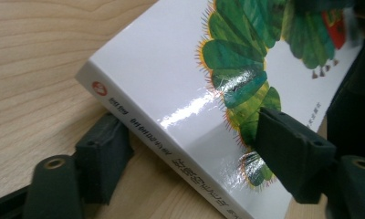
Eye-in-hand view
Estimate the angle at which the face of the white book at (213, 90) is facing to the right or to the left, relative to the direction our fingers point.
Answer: to the right by 30 deg
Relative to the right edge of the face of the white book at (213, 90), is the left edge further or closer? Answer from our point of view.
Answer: closer
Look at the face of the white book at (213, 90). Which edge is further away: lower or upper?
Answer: the upper edge
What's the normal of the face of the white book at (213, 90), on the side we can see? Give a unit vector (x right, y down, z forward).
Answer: (0.51, -0.12, -0.85)
